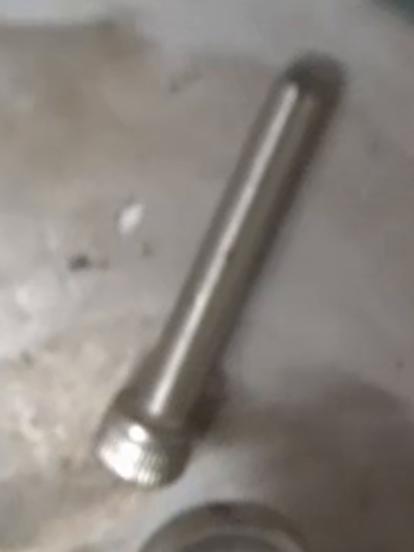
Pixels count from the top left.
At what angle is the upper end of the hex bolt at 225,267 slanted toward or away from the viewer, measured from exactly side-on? toward the viewer by 23 deg
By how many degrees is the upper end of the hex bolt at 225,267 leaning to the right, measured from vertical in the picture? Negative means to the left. 25
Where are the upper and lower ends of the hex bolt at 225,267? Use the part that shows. 321,57 and 127,483
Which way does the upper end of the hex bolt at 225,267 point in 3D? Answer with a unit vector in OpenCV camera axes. [0.39, -0.83, -0.38]
